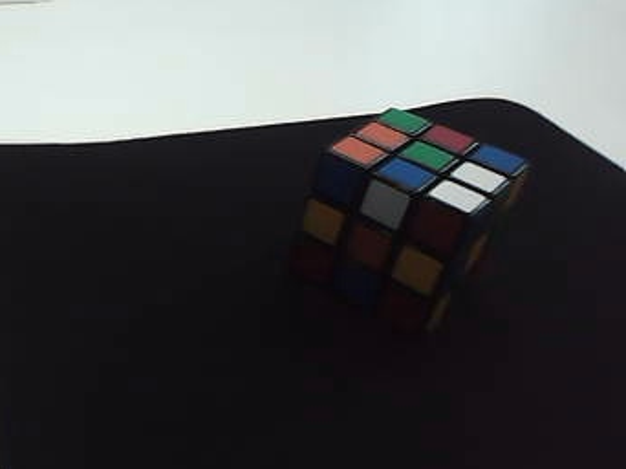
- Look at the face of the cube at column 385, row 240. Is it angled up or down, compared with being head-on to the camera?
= down
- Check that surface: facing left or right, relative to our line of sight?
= left
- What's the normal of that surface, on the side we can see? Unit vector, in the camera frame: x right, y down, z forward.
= [-0.49, 0.39, -0.78]
